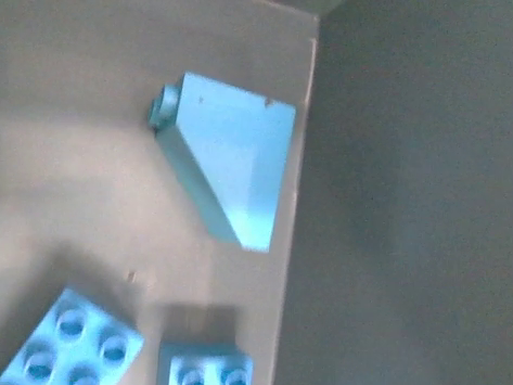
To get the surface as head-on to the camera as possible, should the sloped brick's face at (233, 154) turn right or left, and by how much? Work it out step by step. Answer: Normal (right, down, forward): [0.39, -0.04, -0.92]
Result: turn it 20 deg left
